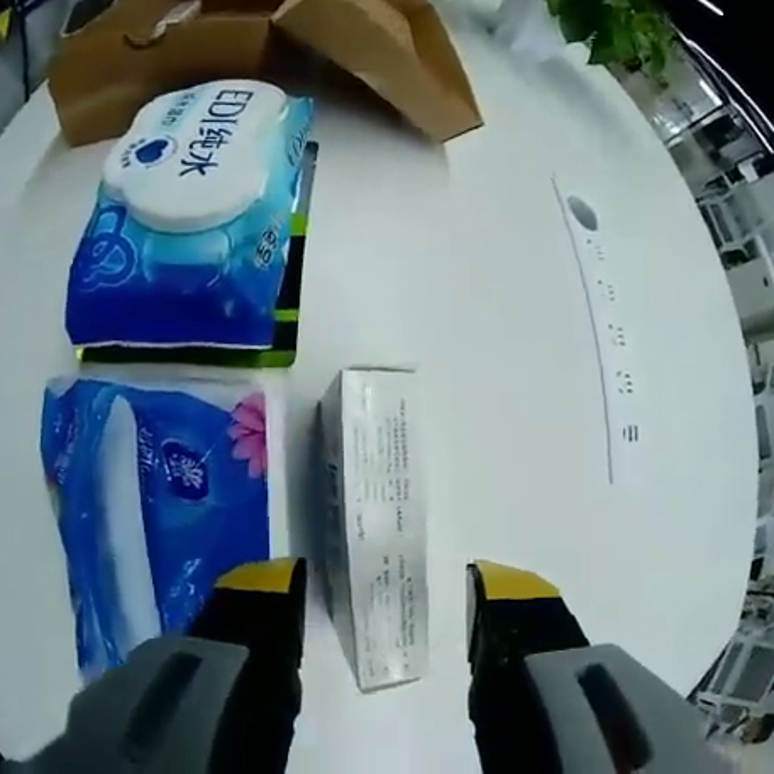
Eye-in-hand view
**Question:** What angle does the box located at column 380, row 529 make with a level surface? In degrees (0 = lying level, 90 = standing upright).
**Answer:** 1 degree.

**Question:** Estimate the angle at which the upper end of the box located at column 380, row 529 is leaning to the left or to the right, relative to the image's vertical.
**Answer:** To the left by 3 degrees.

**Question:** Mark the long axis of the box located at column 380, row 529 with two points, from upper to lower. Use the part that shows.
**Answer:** column 371, row 367 and column 390, row 689

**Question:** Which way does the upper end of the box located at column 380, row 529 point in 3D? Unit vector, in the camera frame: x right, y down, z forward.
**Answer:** x=-0.05, y=-0.99, z=0.15

